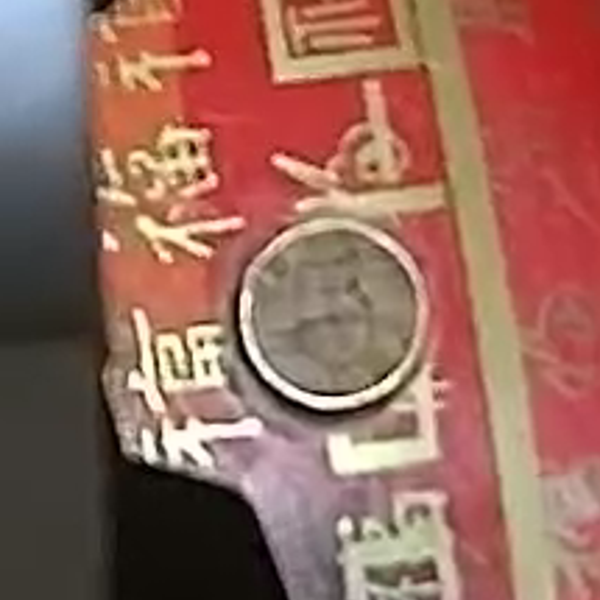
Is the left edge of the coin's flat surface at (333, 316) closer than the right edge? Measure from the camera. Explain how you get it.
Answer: Normal (right, down, forward): [0.15, -0.26, -0.96]
Result: yes
